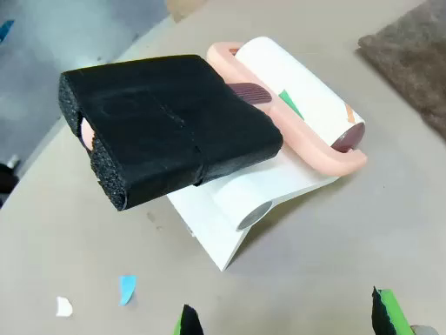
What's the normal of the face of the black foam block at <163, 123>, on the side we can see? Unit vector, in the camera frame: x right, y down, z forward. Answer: (0.32, -0.65, -0.69)
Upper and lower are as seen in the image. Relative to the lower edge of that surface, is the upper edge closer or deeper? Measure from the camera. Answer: deeper
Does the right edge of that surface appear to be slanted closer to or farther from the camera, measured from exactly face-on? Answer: farther
